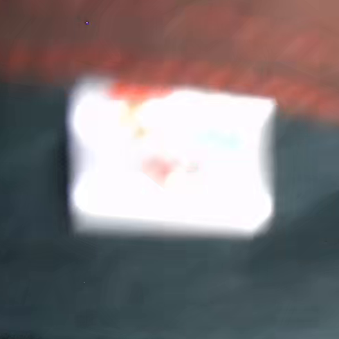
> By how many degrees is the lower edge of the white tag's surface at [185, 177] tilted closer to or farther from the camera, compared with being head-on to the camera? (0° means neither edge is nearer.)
farther by 8 degrees
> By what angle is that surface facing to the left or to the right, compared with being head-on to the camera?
right by 2 degrees
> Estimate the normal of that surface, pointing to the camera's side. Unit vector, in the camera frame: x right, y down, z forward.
x=0.00, y=0.12, z=-0.99
